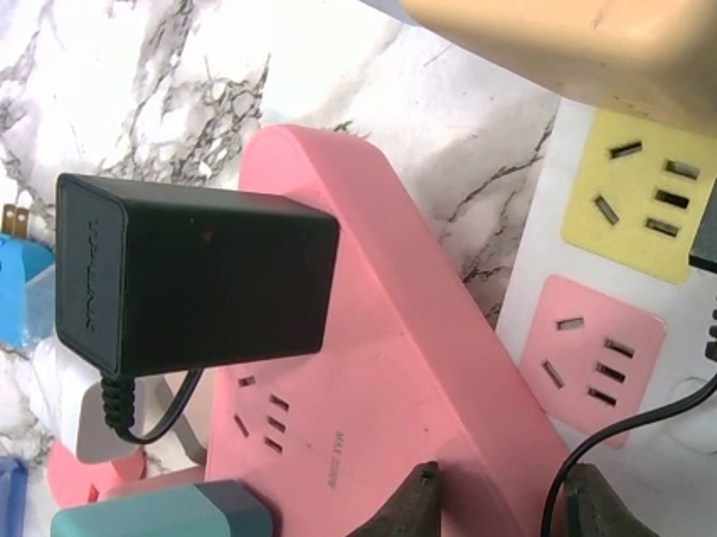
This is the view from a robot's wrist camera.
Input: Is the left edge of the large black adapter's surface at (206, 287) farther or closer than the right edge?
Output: Closer
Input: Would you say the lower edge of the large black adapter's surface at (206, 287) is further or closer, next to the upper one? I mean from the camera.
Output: Further
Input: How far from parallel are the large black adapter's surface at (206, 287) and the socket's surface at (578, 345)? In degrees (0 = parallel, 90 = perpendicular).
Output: 88°
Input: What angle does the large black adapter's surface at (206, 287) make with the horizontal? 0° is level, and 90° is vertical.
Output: 86°
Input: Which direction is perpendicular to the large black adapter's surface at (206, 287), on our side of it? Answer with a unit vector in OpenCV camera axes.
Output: x=0.65, y=0.23, z=-0.73
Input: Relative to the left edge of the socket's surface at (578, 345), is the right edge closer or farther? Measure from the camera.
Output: Closer
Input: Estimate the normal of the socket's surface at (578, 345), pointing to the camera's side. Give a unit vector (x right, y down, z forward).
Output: x=-0.72, y=0.01, z=-0.69
